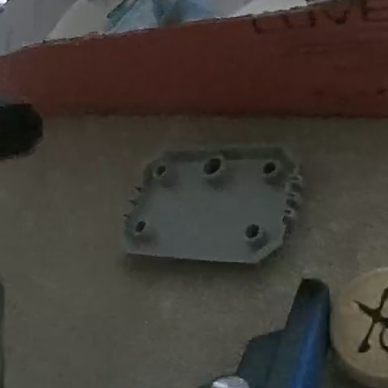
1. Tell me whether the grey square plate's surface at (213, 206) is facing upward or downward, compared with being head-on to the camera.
upward
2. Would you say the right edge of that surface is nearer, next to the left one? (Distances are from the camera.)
yes
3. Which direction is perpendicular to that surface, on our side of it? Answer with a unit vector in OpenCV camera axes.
(-0.49, -0.50, -0.71)
